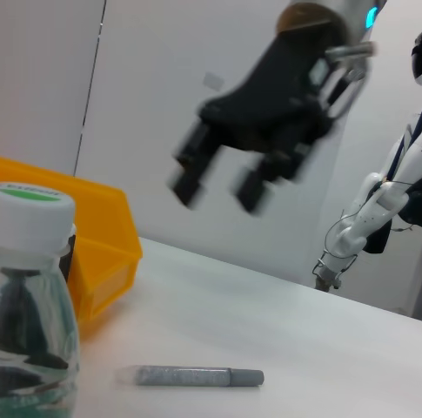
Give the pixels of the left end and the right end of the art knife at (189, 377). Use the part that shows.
(116, 375) and (264, 379)

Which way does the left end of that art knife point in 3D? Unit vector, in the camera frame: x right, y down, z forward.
(-0.91, -0.12, -0.40)

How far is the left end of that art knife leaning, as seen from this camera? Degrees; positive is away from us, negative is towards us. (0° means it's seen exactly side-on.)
-23

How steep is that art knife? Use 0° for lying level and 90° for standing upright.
1°.

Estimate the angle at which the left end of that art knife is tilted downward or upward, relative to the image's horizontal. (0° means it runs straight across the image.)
Up by 1°.

